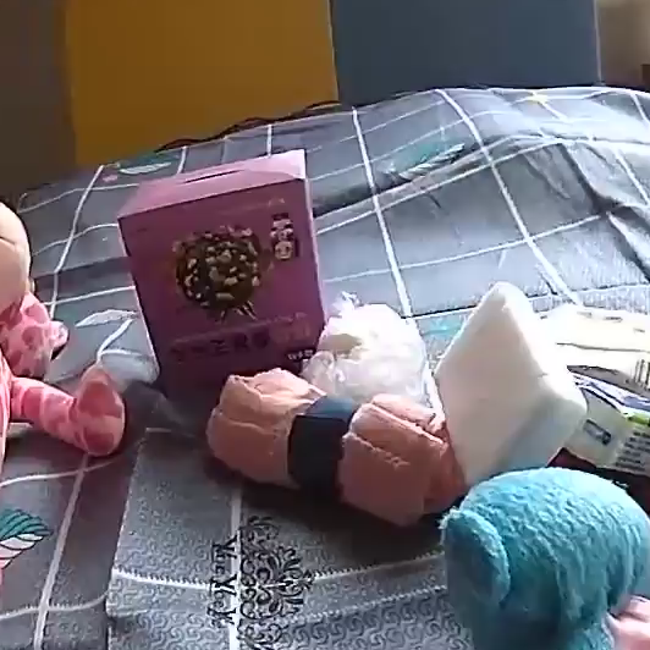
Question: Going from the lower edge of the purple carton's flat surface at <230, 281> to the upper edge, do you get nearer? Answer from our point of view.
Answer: yes

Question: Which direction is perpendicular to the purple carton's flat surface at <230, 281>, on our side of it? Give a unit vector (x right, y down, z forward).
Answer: [0.05, 0.46, -0.89]

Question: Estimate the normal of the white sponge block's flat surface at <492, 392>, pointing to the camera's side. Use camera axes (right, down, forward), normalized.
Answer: [-0.88, -0.41, -0.25]

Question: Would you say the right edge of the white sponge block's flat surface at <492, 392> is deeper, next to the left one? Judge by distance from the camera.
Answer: no

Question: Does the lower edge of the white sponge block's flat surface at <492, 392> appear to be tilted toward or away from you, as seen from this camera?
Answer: toward

